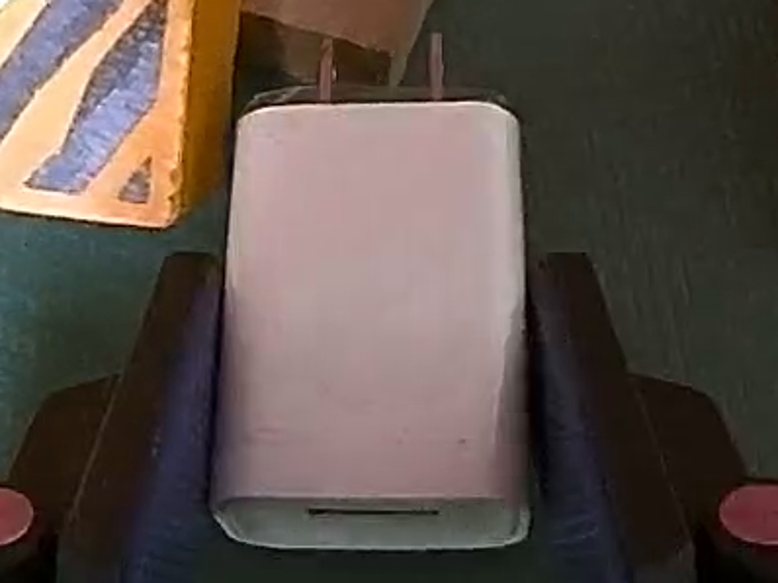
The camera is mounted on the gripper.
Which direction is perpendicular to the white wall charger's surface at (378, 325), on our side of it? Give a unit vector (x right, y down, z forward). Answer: (-0.03, -0.31, -0.95)
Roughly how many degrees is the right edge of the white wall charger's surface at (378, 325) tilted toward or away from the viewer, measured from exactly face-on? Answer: 2° toward
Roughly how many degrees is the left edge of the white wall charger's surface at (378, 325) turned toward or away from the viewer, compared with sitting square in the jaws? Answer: 3° away
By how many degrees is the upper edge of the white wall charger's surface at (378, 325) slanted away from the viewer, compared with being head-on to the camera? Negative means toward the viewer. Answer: 16
